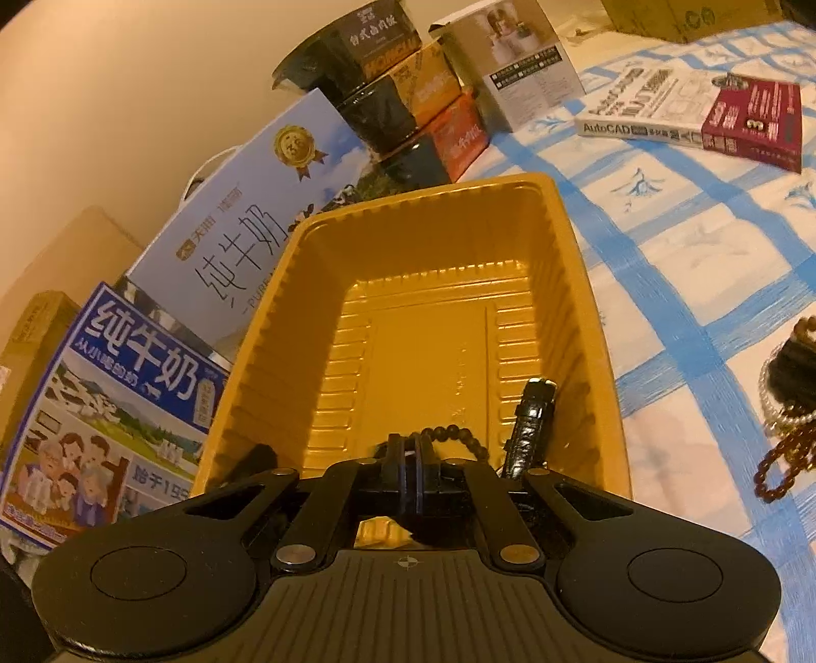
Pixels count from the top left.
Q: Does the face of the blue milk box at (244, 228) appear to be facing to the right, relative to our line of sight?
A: Yes
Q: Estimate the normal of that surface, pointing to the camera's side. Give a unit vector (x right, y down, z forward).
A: [0.67, 0.12, -0.73]
